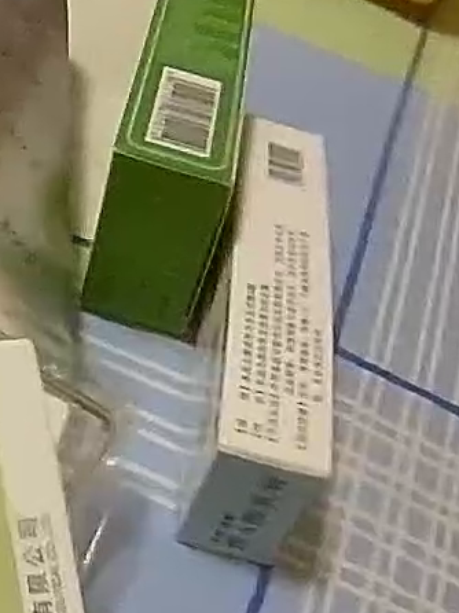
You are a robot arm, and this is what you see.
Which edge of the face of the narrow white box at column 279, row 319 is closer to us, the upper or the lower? The lower edge.
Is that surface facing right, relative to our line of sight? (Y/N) Y
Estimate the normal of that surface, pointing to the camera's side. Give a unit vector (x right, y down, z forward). x=0.28, y=-0.67, z=-0.68
